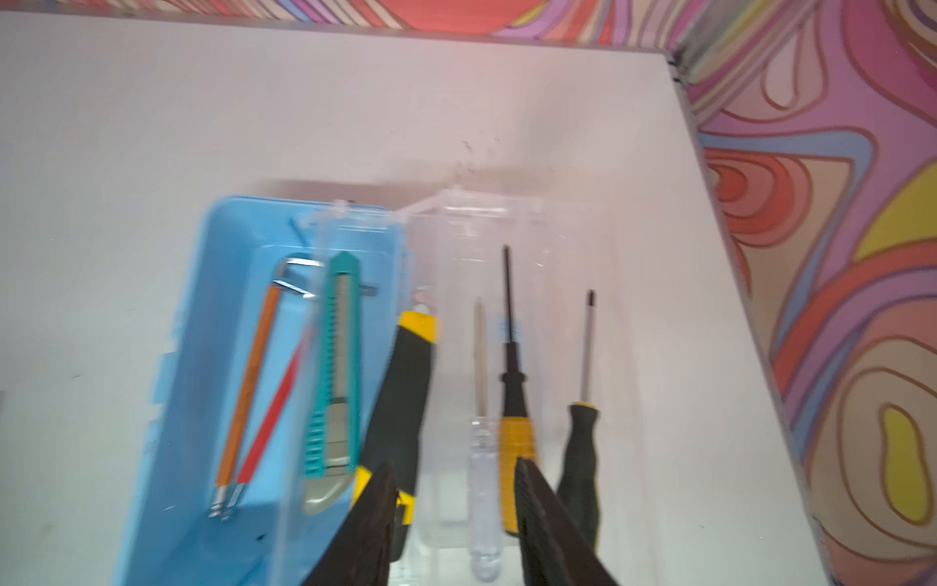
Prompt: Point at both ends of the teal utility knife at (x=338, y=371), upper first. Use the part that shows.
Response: (x=346, y=251) and (x=328, y=512)

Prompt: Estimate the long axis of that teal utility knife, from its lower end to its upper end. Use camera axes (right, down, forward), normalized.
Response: [-0.06, -0.94, 0.33]

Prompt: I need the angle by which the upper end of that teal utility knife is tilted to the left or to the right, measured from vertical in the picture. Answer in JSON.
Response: {"direction": "right", "degrees": 4}

